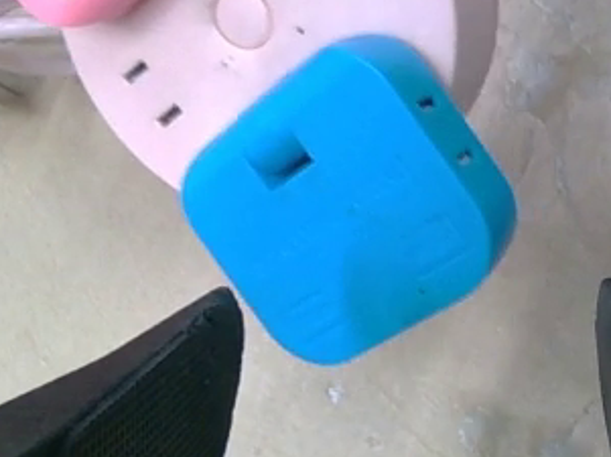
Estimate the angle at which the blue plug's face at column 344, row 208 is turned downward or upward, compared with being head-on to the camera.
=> 26 degrees down
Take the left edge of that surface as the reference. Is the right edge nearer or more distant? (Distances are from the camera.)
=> nearer
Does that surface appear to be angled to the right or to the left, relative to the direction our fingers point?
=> left
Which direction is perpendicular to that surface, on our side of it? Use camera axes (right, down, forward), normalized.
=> x=-0.54, y=0.39, z=-0.74
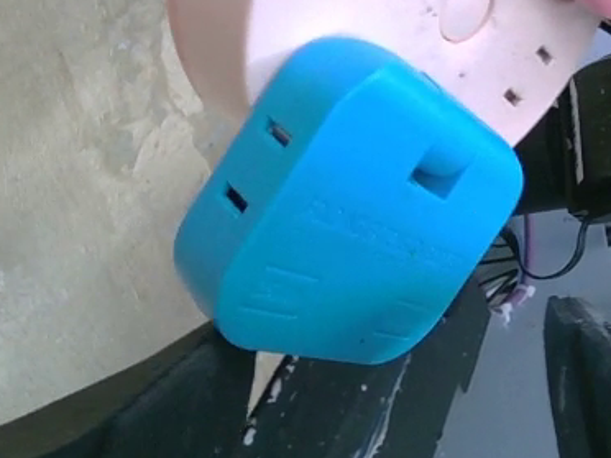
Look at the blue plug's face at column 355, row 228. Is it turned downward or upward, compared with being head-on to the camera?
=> down
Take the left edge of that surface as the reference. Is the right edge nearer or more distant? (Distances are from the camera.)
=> more distant
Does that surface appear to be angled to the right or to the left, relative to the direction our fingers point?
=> right
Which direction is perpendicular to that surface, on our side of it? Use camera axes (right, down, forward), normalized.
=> x=0.51, y=0.50, z=-0.70
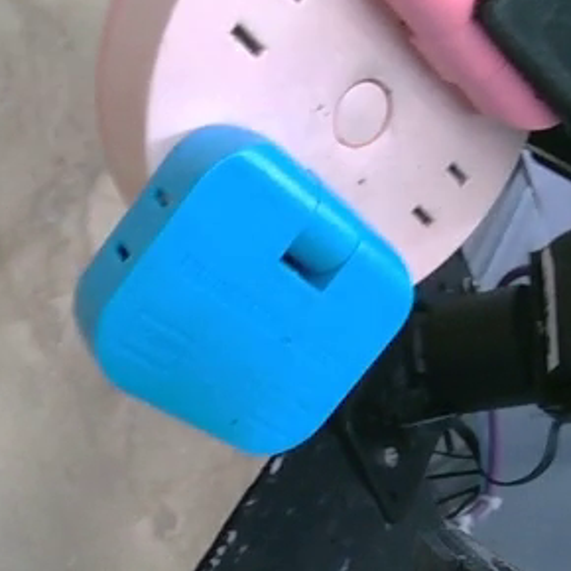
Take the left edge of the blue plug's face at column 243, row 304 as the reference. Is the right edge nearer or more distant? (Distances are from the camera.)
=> more distant
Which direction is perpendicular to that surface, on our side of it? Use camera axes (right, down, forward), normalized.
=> x=0.45, y=0.34, z=-0.82
